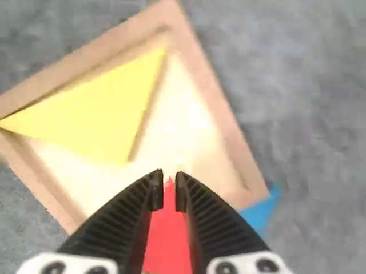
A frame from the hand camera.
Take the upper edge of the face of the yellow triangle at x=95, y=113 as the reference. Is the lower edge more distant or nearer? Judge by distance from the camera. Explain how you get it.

Normal (right, down, forward): [0.04, 0.28, -0.96]
Result: more distant

